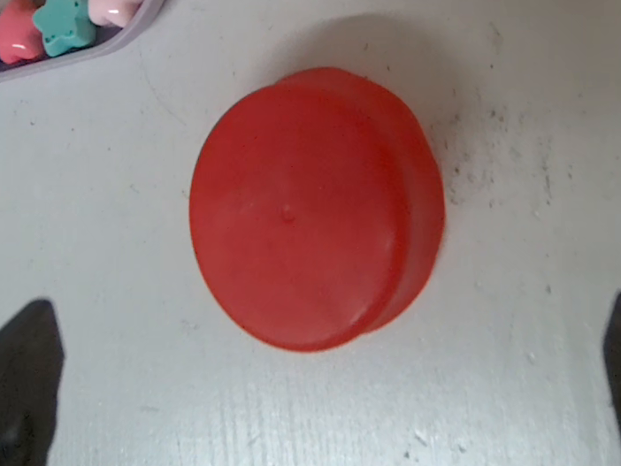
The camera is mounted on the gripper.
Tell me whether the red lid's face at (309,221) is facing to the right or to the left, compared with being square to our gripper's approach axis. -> Left.
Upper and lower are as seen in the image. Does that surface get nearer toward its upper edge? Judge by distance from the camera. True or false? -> True.
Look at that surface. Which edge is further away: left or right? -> Left.
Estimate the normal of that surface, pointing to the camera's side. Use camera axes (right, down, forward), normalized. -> (-0.36, 0.21, -0.91)
